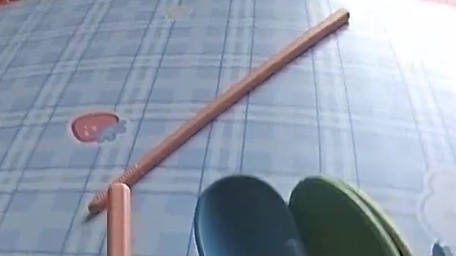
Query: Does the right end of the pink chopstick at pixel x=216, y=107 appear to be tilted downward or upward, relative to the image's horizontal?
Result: Up
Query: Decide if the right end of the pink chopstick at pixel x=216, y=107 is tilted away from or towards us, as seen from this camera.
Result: Away
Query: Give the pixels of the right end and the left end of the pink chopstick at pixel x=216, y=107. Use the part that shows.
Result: x=349, y=12 and x=87, y=213
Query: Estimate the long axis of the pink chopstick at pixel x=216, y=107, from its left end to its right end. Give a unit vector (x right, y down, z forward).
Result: [0.61, -0.52, 0.59]
